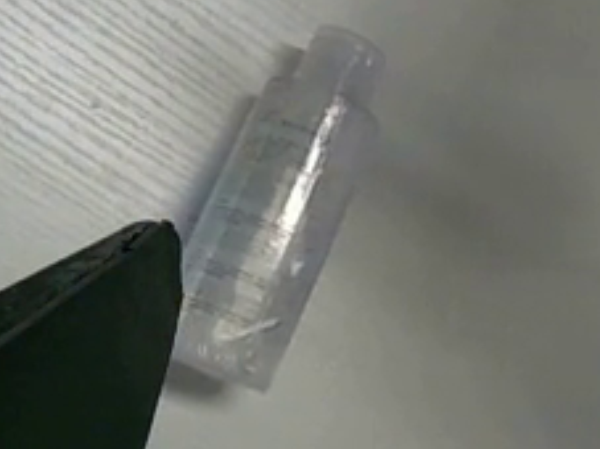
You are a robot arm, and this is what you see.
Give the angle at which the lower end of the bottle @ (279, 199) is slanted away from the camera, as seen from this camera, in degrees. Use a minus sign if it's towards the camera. -14
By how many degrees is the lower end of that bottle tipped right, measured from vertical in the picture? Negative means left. -23
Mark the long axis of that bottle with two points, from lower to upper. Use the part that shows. (206, 373) and (349, 32)
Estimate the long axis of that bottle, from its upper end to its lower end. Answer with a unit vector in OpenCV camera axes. x=-0.36, y=0.91, z=-0.21
